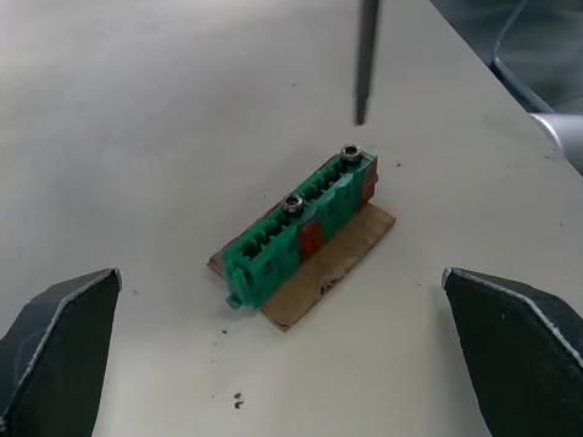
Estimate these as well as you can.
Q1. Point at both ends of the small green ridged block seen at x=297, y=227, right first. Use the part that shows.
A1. x=373, y=153 and x=224, y=299

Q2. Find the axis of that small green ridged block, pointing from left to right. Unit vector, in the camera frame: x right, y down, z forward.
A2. x=0.63, y=-0.60, z=0.49

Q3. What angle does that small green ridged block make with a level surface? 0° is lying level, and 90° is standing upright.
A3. 1 degree

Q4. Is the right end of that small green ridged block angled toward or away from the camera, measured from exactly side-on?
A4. Away

